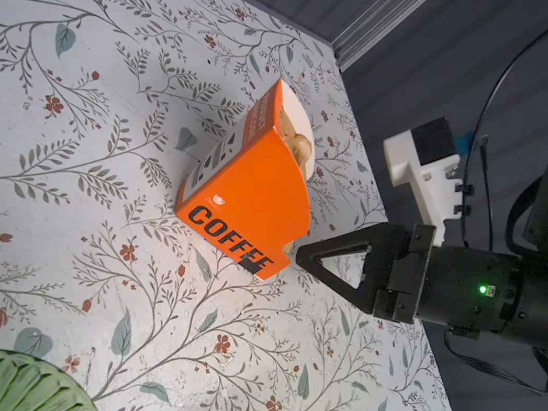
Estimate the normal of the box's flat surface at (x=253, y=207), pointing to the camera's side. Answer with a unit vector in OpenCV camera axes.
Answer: [-0.10, 0.69, -0.71]
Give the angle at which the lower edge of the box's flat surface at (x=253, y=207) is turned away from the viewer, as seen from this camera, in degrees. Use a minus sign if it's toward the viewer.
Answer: 45
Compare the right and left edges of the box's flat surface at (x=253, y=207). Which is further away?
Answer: Left
